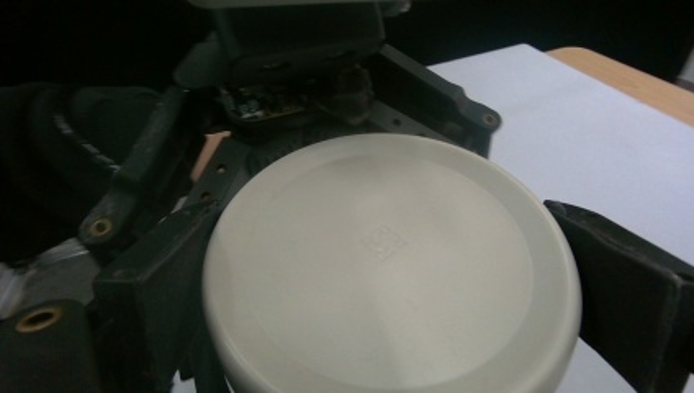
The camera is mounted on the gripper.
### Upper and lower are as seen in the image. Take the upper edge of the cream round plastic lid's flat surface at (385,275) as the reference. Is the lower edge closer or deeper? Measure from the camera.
Closer

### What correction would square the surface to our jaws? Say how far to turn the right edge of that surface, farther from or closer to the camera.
Turn it 1° farther from the camera

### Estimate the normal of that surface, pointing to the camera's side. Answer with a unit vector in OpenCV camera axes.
(0.00, -0.65, -0.76)

